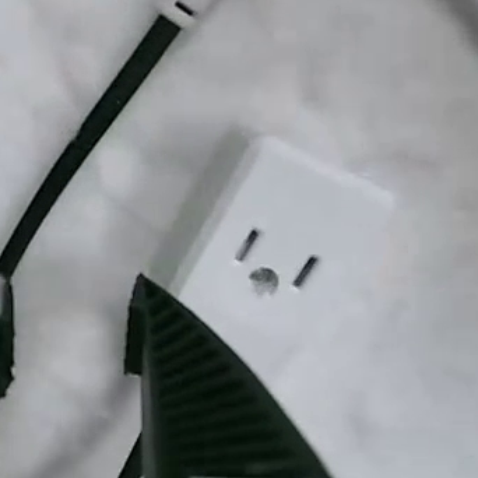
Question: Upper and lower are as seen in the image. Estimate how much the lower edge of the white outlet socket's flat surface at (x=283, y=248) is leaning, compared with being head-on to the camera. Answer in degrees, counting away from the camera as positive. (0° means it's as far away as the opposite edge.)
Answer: 20

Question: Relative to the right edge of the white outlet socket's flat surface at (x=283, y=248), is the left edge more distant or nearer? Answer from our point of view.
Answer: Nearer.

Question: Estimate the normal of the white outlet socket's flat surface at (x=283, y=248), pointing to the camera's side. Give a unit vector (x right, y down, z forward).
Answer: (0.14, 0.32, -0.94)

